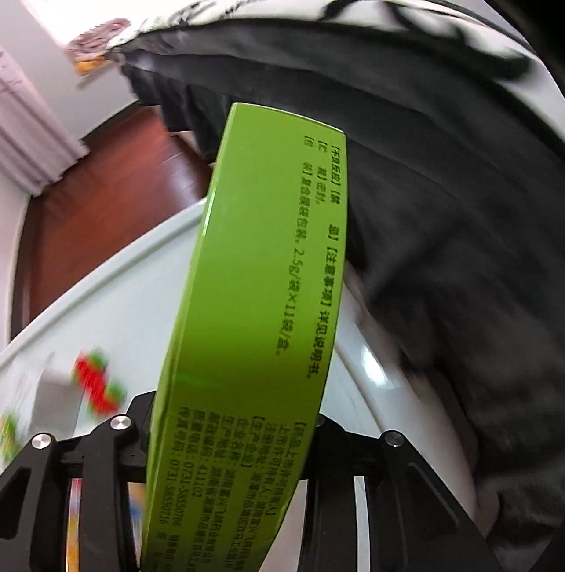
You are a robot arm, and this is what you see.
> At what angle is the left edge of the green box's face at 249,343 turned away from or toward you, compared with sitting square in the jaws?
toward by 1°
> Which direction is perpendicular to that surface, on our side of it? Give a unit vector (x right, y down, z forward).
x=0.25, y=-0.14, z=-0.96
